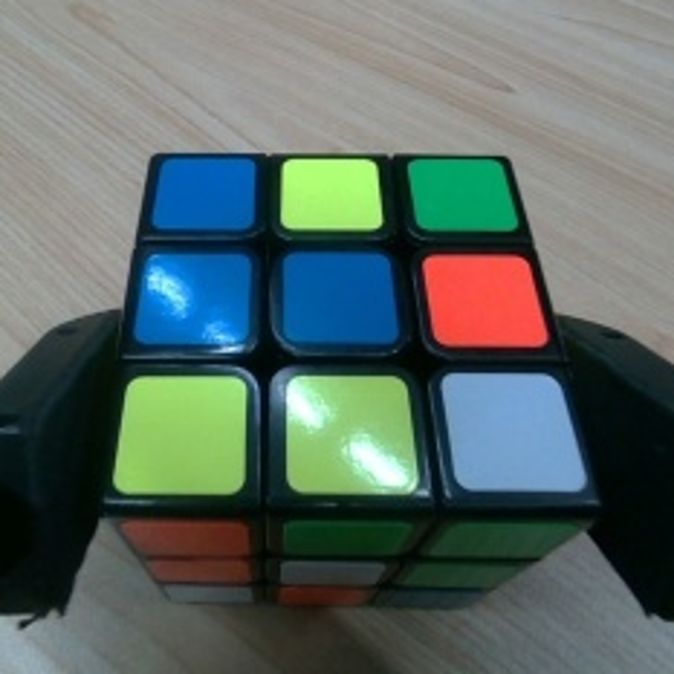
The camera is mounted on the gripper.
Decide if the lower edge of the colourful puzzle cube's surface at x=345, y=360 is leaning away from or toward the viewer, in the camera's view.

Toward the viewer.

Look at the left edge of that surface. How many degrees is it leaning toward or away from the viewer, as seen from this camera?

Toward the viewer by 5°.

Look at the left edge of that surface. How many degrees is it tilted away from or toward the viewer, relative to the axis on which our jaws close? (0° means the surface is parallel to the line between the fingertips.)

Away from the viewer by 2°.

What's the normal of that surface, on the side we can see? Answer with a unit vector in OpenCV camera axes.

x=0.06, y=-0.58, z=-0.81

